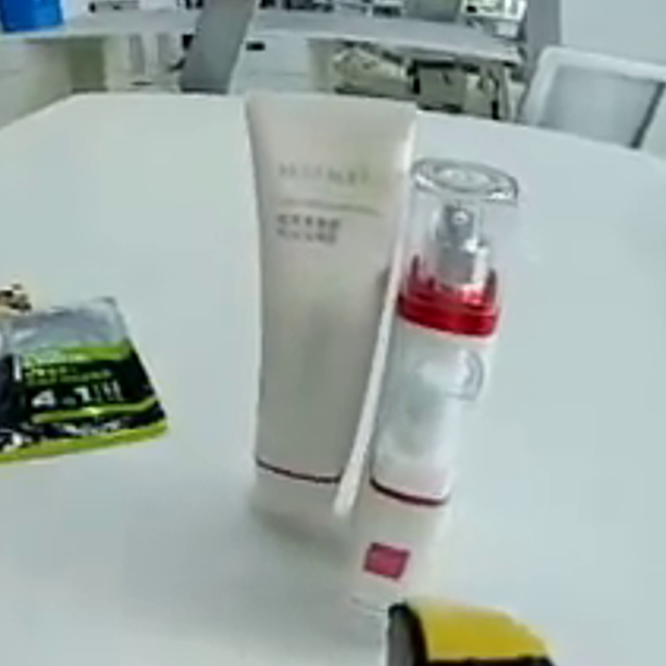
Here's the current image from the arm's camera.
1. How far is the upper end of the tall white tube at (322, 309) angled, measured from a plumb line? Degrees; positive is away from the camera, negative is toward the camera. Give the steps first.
Ends: upper (330, 95); lower (292, 522)
Axis, lower to upper (right, down, forward): (0.10, -0.89, -0.45)
Up: (0.11, -0.86, -0.50)
Result: 3
